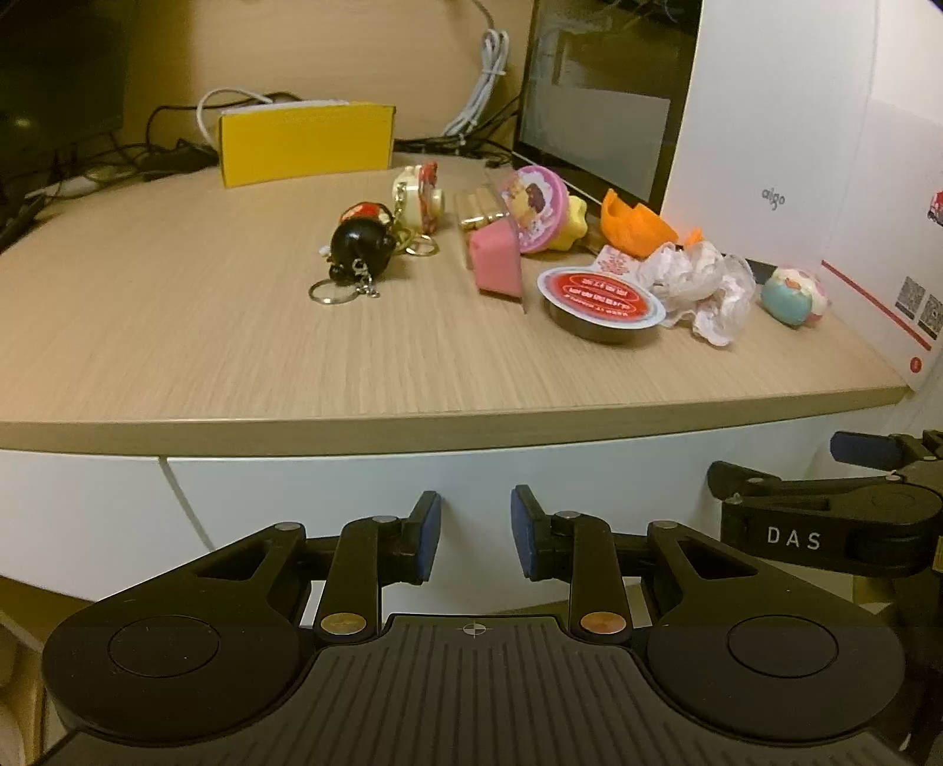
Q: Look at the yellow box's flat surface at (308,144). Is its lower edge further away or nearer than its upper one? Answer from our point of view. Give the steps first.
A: Normal (right, down, forward): x=0.50, y=0.59, z=-0.63
Result: Further away
